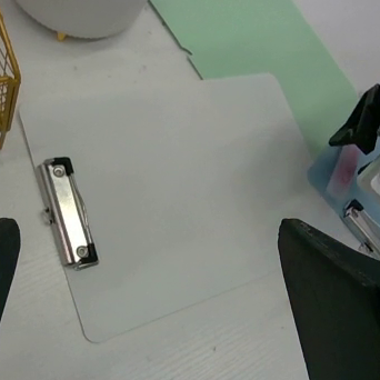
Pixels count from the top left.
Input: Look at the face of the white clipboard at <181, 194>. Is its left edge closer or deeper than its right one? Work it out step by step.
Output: Normal (right, down, forward): x=0.42, y=-0.34, z=-0.84
Result: Closer
